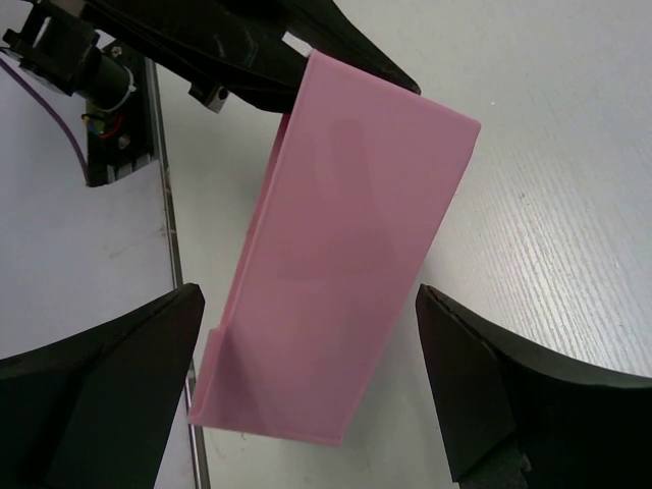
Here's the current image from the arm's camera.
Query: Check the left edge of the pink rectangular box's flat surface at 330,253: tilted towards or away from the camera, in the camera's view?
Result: towards
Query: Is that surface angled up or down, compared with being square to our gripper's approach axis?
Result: up
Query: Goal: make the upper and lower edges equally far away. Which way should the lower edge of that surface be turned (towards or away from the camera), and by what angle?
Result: turn it towards the camera by 22 deg
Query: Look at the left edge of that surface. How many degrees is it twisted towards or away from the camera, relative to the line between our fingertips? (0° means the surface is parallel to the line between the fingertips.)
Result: towards by 11 deg
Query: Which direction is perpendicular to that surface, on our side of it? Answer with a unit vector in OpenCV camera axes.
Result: [0.18, 0.35, -0.92]
